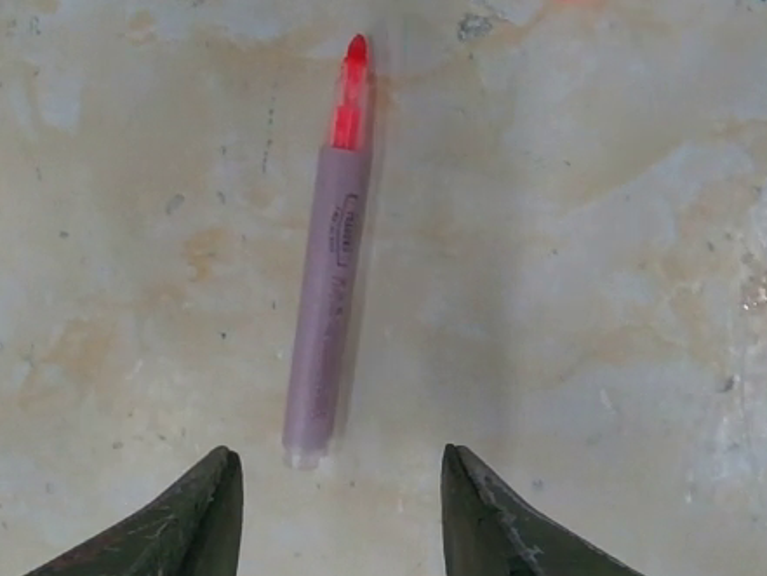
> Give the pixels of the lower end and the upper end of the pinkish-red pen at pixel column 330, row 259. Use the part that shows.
column 303, row 468 and column 360, row 36
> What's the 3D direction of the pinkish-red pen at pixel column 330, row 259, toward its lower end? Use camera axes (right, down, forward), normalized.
[-0.15, 0.98, 0.16]
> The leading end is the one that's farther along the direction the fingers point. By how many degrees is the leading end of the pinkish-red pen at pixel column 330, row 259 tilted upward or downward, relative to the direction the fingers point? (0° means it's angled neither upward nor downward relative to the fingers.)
Up by 55°.
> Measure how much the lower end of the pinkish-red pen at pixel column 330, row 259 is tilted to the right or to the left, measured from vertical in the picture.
Left by 8°.
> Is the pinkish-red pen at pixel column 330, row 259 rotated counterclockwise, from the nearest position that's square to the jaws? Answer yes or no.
No.
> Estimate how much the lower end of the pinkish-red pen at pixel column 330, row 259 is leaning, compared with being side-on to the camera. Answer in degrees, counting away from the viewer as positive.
8
